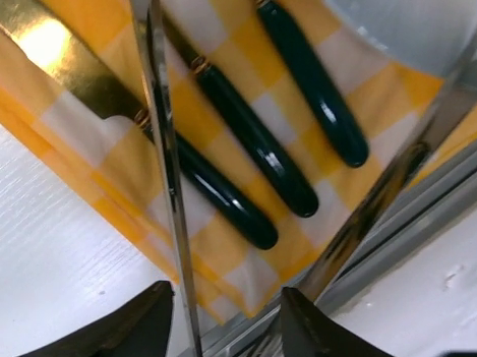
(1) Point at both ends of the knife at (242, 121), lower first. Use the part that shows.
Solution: (313, 214) and (162, 16)
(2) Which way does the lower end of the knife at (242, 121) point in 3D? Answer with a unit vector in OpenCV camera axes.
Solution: x=0.60, y=0.71, z=0.36
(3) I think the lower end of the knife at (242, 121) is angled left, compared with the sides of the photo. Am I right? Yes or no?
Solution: No
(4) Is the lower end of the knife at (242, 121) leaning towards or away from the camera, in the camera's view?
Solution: Away
